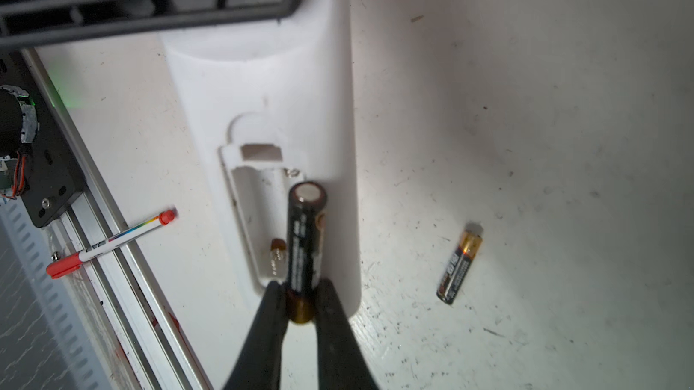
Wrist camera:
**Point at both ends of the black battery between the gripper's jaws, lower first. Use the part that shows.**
(x=301, y=324) and (x=306, y=181)

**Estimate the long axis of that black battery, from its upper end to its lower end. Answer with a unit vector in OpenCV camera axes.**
(-0.09, 0.85, 0.52)

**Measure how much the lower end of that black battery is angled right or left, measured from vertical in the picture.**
Left by 2°.

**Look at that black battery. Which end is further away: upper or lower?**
Lower.

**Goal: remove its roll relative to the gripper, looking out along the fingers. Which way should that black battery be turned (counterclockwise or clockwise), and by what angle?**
Turn it counterclockwise by 1°.

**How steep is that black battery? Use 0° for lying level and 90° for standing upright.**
19°.

